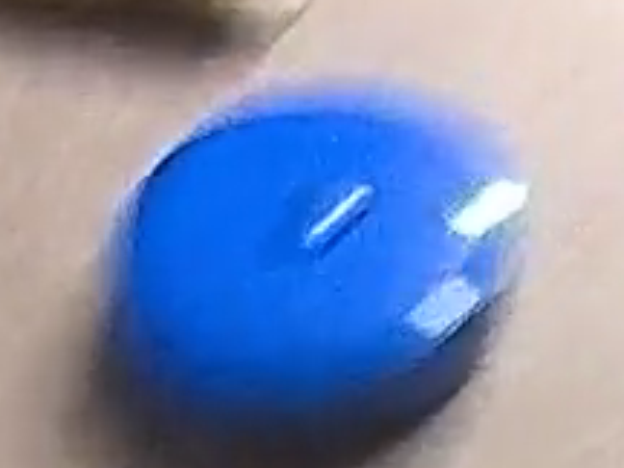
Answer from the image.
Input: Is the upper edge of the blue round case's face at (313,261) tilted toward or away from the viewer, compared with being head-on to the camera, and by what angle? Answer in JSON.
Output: {"direction": "away", "degrees": 41}
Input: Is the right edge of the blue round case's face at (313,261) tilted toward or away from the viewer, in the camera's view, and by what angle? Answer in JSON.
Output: {"direction": "toward", "degrees": 2}
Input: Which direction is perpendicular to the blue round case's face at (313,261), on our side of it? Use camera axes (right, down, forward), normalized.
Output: [-0.03, -0.67, -0.74]
